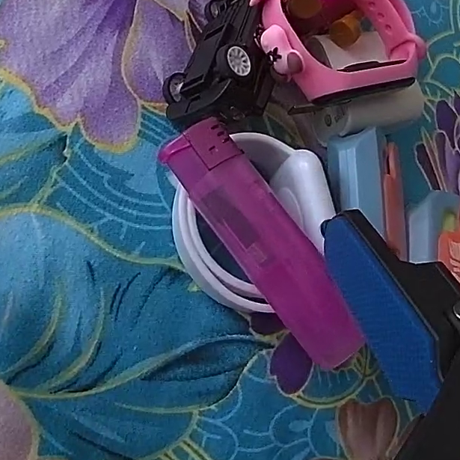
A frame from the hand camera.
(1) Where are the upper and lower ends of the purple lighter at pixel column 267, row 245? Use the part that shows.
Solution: column 185, row 130 and column 348, row 359
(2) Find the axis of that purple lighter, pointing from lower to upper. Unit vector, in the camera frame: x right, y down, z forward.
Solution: (-0.57, -0.82, 0.01)
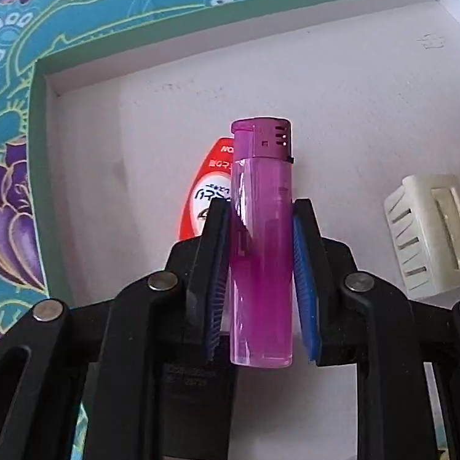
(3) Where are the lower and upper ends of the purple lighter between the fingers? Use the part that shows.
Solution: column 259, row 368 and column 262, row 117
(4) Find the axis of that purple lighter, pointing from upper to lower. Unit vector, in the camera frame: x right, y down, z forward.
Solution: (-0.03, 1.00, -0.06)
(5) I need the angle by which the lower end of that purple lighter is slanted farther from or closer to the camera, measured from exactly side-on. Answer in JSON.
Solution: {"direction": "closer", "degrees": 2}
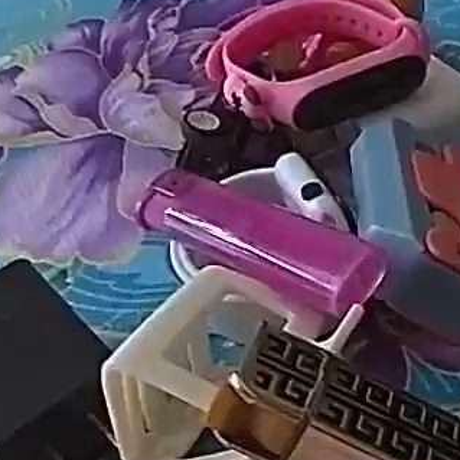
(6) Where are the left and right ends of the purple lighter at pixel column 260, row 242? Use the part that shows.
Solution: column 145, row 188 and column 374, row 297
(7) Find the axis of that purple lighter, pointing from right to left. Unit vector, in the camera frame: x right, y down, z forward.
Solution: (-0.63, -0.31, 0.71)
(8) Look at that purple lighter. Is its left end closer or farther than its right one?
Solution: farther
